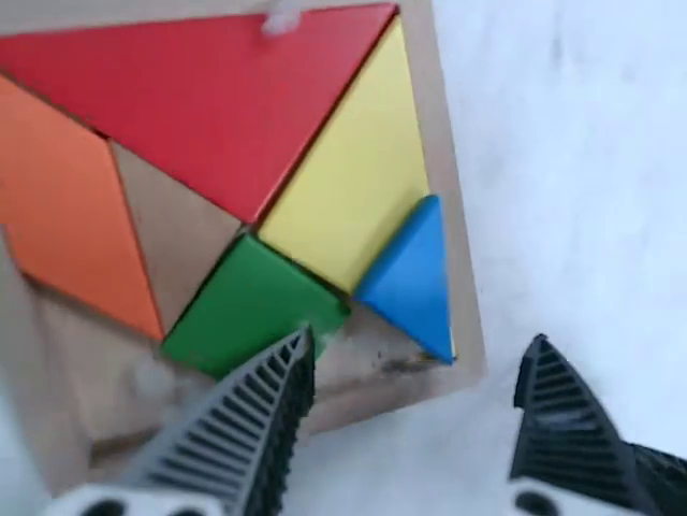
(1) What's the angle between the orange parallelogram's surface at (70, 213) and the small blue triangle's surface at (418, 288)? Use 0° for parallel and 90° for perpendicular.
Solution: 4 deg
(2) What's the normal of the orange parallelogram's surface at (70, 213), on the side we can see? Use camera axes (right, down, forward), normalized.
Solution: [0.27, 0.15, -0.95]
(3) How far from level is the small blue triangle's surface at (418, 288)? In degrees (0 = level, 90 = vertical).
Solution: 1 deg
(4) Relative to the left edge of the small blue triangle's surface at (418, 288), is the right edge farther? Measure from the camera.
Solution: yes
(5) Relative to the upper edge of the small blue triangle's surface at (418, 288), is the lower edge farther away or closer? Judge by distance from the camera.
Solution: farther away
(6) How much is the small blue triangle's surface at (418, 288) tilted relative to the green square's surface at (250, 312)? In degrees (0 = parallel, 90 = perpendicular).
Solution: 5 deg
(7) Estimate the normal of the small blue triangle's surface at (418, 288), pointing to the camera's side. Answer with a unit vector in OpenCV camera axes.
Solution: [0.33, 0.16, -0.93]
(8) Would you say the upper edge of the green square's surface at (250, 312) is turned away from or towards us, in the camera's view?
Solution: towards
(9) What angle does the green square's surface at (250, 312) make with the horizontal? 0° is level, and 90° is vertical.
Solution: 3 deg
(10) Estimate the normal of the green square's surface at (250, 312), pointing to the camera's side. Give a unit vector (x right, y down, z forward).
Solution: [0.25, 0.14, -0.96]
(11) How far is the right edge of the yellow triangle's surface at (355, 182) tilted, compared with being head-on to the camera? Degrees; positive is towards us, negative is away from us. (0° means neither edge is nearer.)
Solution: -17
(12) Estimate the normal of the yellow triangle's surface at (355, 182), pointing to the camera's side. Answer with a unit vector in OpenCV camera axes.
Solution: [0.27, 0.12, -0.95]
